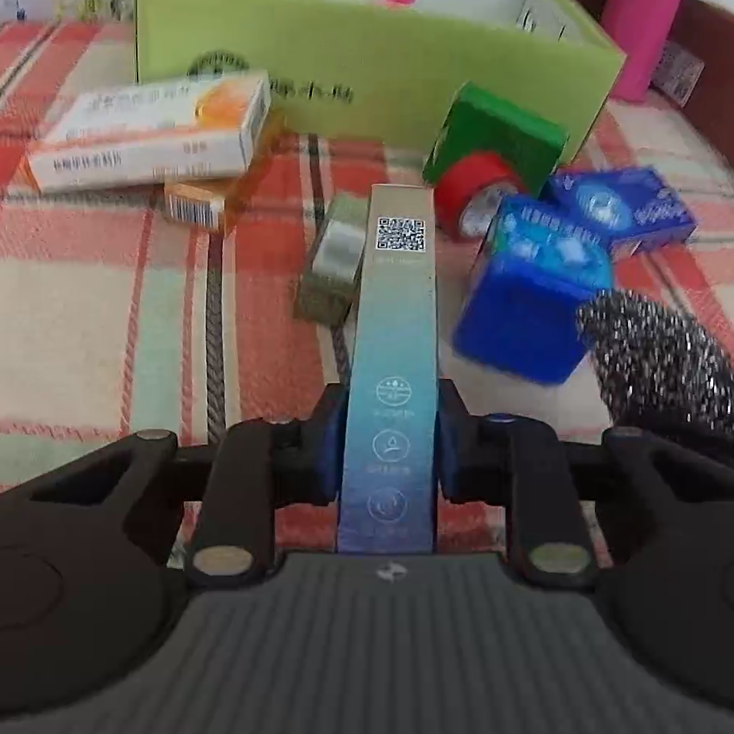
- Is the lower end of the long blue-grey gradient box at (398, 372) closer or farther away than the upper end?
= closer
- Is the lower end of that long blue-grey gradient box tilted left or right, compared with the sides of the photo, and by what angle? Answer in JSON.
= {"direction": "left", "degrees": 4}
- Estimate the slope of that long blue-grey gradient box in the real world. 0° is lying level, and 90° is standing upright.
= 2°
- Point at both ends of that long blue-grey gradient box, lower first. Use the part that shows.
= (386, 556) and (408, 186)
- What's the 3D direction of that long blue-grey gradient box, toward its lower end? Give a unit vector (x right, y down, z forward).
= (-0.08, 0.81, -0.58)
